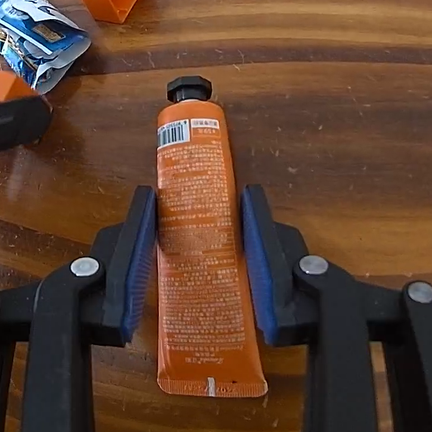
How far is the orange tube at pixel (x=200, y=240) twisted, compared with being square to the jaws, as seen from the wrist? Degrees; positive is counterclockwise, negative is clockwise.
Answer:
4
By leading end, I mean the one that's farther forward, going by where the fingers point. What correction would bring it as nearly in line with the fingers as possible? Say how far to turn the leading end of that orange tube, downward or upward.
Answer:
Turn it 46° down
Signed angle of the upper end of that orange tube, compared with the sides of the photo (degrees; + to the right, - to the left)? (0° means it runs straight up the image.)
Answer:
-3
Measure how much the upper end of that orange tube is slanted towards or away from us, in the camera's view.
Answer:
10° away
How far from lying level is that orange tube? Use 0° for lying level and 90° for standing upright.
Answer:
1°
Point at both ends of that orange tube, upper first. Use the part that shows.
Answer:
(x=192, y=76) and (x=208, y=402)
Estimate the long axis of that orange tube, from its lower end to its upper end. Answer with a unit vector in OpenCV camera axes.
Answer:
x=-0.06, y=-0.98, z=0.20
